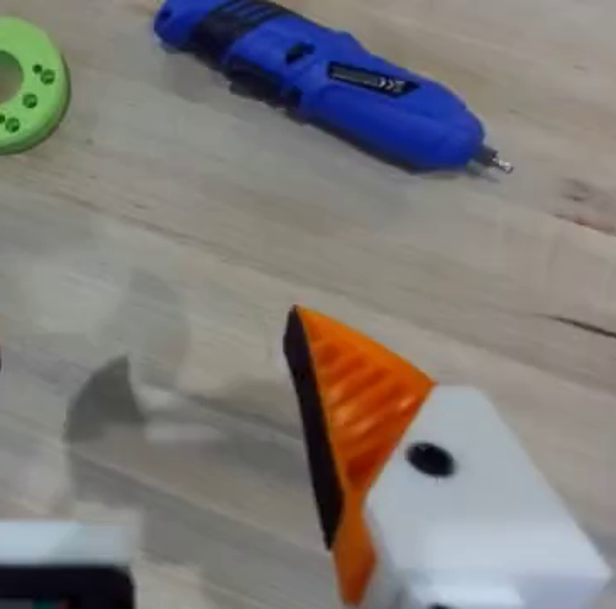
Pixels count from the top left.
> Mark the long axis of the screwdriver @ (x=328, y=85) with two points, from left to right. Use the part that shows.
(x=157, y=11) and (x=515, y=165)
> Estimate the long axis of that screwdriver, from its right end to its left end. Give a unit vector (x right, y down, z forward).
x=-0.88, y=-0.46, z=-0.08
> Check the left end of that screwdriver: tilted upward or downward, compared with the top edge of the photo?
Up
